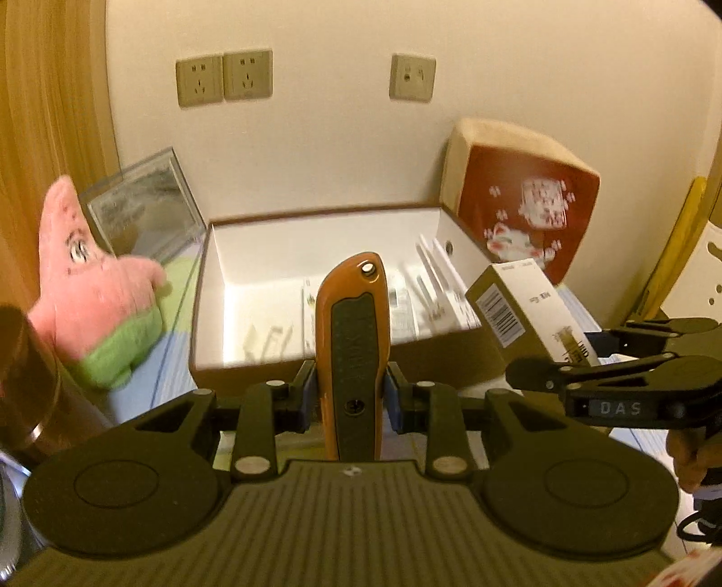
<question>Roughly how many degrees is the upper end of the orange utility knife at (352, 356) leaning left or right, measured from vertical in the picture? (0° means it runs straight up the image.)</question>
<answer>Right by 2 degrees</answer>
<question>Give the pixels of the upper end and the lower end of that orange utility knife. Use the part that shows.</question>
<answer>(356, 251) and (348, 461)</answer>
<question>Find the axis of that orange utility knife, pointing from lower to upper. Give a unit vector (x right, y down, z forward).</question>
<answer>[0.04, -1.00, -0.06]</answer>
